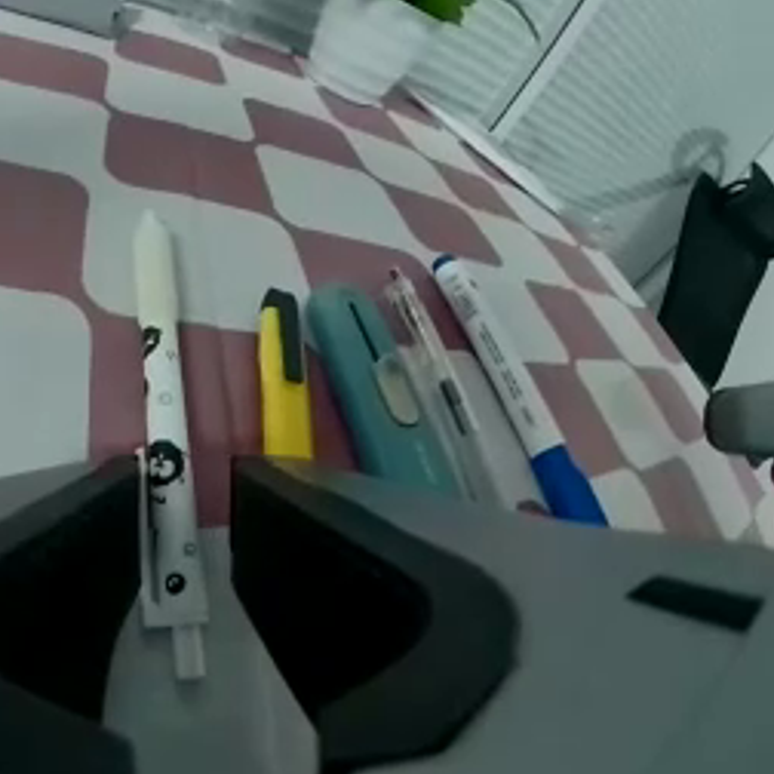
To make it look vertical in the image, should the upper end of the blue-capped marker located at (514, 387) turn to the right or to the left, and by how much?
turn it 27 degrees right
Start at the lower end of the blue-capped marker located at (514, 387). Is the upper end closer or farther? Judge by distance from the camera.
farther
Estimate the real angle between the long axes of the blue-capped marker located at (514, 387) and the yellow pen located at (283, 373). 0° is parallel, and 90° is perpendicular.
8 degrees
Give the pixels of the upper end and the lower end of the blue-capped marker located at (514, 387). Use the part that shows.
(440, 256) and (583, 534)
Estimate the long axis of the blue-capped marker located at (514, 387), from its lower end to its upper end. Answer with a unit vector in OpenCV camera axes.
(-0.33, -0.87, 0.36)
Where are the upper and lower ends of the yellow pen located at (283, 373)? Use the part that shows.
(275, 289) and (290, 460)
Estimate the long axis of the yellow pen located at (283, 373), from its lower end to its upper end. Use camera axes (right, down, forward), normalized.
(-0.19, -0.90, 0.39)
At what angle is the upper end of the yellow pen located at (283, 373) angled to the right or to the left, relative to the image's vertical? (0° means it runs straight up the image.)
5 degrees left
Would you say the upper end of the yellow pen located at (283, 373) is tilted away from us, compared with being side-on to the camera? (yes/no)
yes
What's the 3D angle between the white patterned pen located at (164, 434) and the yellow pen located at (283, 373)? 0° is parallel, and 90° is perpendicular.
9 degrees
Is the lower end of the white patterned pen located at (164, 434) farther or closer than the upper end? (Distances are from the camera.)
closer
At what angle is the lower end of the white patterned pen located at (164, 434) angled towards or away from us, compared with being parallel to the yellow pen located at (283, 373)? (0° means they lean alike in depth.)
5 degrees towards
